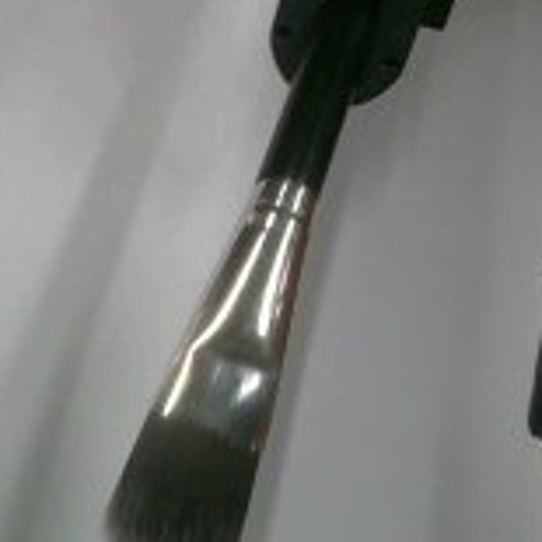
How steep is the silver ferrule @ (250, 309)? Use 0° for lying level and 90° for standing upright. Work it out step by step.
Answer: Ends: upper (290, 180); lower (209, 437)
Axis, lower to upper (right, down, forward): (0.25, -0.82, 0.52)
Up: (0.26, -0.42, -0.87)
Result: 2°
